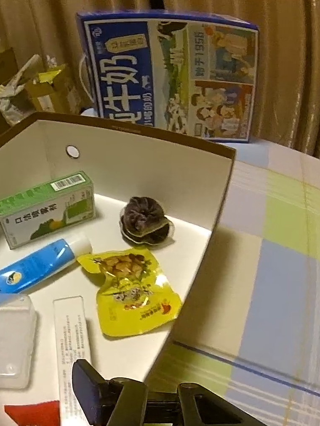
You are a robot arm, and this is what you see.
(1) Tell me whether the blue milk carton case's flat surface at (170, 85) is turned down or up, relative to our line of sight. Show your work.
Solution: Normal (right, down, forward): x=0.21, y=0.67, z=-0.71
Result: down
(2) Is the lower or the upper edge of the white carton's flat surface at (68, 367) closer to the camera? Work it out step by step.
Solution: Normal (right, down, forward): x=0.04, y=-0.76, z=-0.64
Result: the lower edge
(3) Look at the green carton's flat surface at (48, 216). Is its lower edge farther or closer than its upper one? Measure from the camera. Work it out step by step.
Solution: Normal (right, down, forward): x=0.55, y=0.59, z=-0.59
Result: farther
